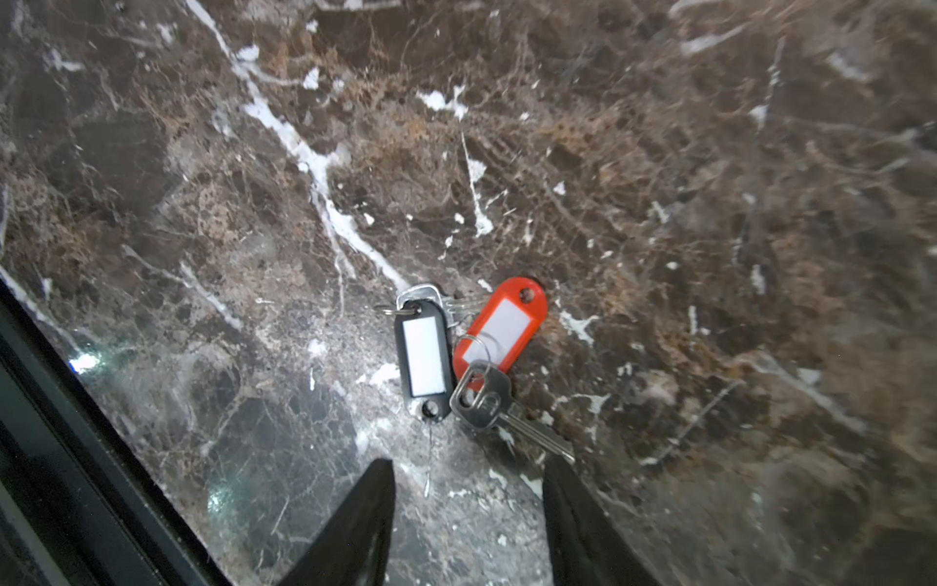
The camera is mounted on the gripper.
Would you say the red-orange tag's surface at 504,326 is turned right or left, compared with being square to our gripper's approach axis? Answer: Left
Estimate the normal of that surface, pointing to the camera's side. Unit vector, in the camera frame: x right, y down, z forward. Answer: (-0.14, 0.02, -0.99)
